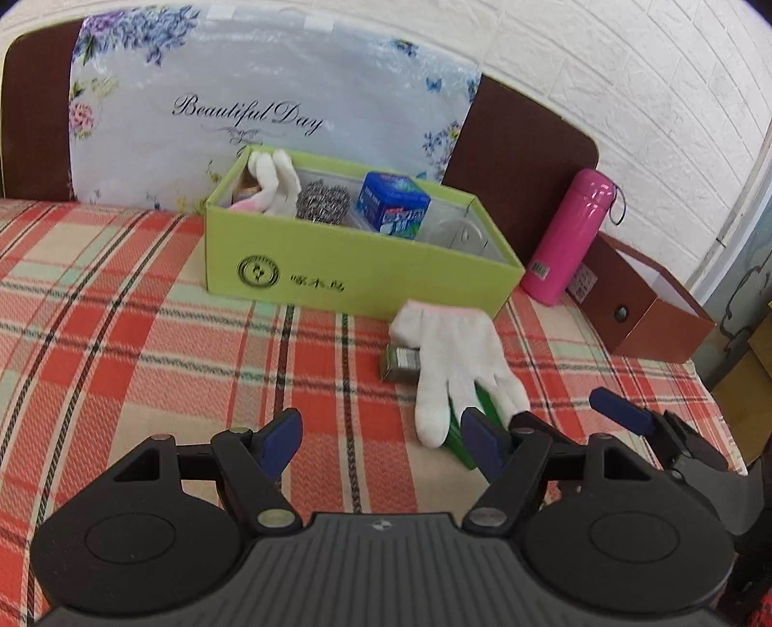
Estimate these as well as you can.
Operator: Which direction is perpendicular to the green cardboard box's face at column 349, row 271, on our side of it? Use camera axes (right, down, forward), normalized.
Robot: [0.10, 0.71, -0.70]
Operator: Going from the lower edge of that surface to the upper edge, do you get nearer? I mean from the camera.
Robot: Yes
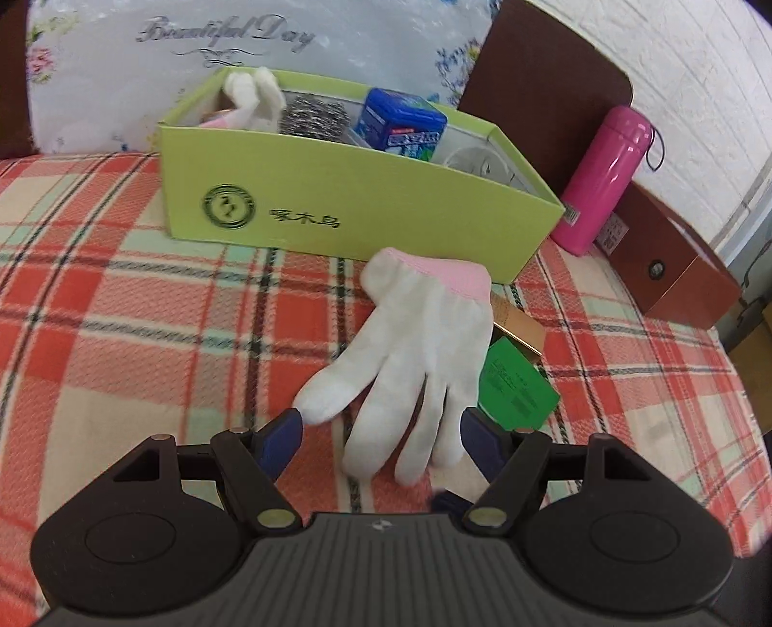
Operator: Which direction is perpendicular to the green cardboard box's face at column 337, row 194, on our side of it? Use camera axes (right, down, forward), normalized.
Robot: [0.09, 0.80, -0.60]
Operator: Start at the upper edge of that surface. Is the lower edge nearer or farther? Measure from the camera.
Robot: Farther
